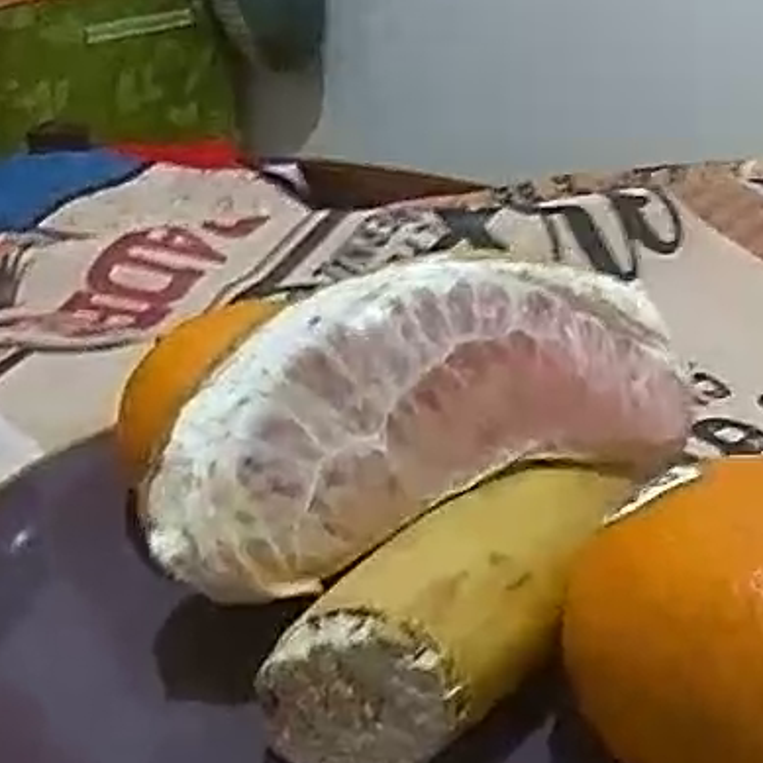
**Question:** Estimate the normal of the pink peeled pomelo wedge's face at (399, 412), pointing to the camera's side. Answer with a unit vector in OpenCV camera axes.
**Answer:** (0.32, -0.25, -0.91)

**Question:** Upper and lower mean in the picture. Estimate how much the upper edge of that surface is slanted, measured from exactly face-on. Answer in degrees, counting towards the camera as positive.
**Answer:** -14

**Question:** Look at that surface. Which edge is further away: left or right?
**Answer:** Right.

